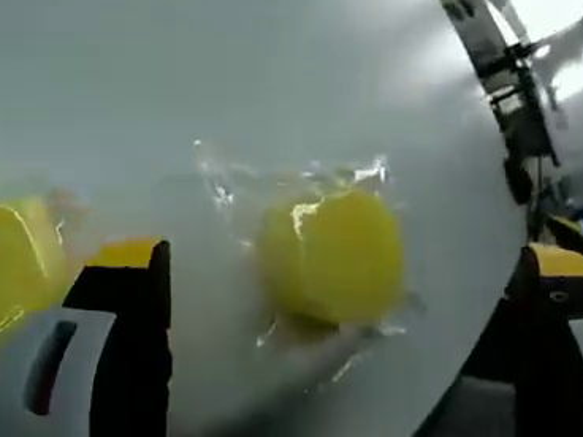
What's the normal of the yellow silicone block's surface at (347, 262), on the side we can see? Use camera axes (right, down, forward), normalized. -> [0.57, -0.12, -0.81]
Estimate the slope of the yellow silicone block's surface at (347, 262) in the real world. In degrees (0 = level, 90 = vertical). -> 4°.
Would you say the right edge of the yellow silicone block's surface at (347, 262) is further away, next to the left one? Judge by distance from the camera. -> Yes.
